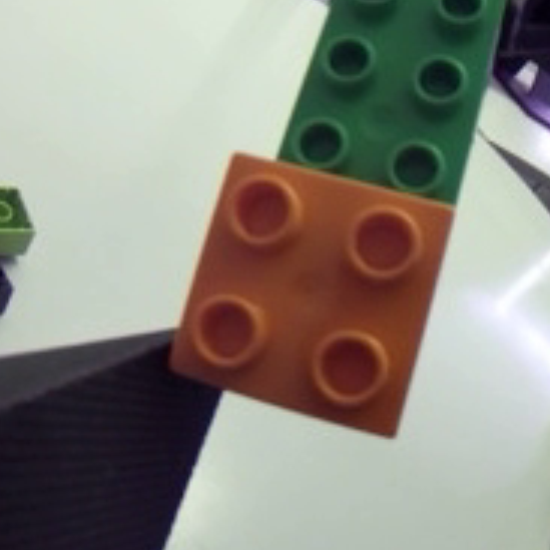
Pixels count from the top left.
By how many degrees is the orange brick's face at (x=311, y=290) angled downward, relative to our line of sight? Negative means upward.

-2

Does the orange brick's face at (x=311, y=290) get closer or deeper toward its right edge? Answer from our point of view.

Closer

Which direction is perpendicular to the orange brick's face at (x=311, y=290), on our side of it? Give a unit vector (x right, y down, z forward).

[-0.25, -0.06, -0.97]

